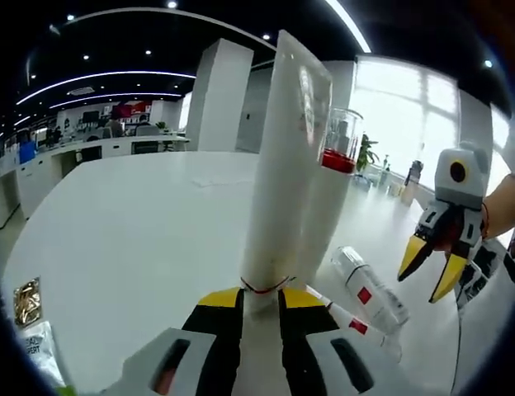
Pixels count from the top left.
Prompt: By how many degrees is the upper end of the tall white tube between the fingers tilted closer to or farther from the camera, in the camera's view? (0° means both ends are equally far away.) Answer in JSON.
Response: {"direction": "closer", "degrees": 23}

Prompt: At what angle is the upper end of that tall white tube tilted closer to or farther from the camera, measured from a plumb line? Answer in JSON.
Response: {"direction": "closer", "degrees": 1}

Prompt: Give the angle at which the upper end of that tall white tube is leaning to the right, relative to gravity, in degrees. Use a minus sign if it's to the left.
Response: -2

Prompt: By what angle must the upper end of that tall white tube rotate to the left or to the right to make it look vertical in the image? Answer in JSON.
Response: {"turn": "left", "degrees": 10}

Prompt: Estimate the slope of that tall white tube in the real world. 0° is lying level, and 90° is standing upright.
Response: 88 degrees

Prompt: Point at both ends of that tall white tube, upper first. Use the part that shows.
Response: (305,33) and (256,307)

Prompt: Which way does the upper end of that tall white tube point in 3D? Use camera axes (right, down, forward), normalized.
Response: x=0.13, y=-0.92, z=-0.36

